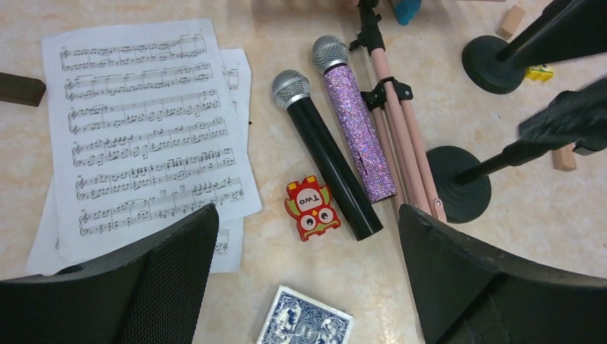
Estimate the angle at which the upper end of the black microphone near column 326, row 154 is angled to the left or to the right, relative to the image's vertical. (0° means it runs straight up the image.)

29° left.

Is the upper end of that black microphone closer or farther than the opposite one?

Farther.

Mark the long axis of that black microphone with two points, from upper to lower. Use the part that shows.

column 281, row 72 and column 370, row 235

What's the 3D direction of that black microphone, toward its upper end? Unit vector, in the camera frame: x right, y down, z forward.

x=-0.46, y=-0.87, z=0.16

